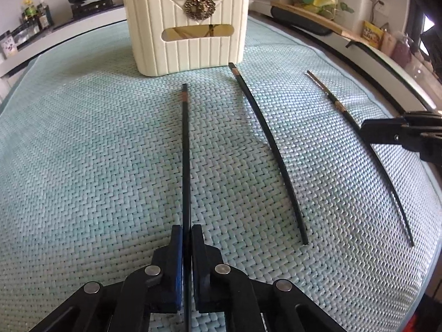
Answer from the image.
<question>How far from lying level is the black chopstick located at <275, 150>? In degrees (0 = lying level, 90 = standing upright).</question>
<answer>2 degrees</answer>
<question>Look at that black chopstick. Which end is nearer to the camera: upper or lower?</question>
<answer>lower</answer>
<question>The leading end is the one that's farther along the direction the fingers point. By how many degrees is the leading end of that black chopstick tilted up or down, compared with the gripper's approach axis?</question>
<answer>up by 45 degrees</answer>
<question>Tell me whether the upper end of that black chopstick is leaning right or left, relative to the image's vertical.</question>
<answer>left</answer>
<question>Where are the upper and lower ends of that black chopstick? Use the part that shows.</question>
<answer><229, 63> and <306, 244></answer>
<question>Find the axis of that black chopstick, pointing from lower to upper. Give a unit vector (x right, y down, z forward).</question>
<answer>x=-0.19, y=-0.82, z=0.53</answer>
